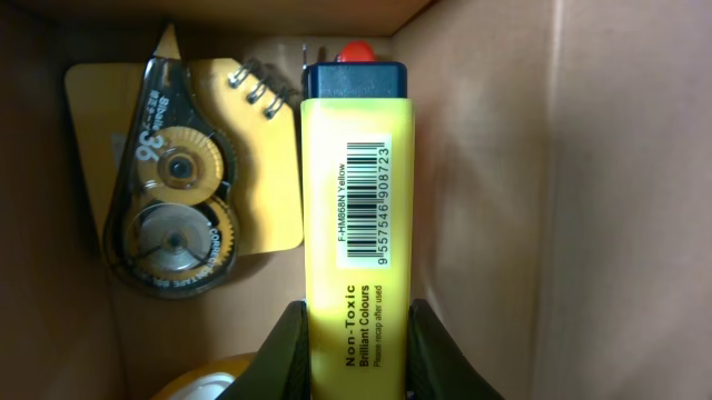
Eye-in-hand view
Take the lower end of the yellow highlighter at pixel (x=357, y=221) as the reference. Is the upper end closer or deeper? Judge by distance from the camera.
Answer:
Closer
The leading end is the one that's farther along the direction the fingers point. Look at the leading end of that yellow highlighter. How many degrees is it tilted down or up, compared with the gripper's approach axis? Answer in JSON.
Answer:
{"direction": "up", "degrees": 72}
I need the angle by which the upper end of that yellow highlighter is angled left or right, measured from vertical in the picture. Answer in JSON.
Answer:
{"direction": "none", "degrees": 0}
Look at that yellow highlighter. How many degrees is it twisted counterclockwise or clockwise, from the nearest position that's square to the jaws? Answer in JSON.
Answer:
{"direction": "none", "degrees": 0}
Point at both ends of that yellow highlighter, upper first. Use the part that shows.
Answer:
(x=358, y=51) and (x=356, y=399)
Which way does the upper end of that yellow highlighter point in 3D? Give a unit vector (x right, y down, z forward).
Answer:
(0.01, -0.99, -0.12)
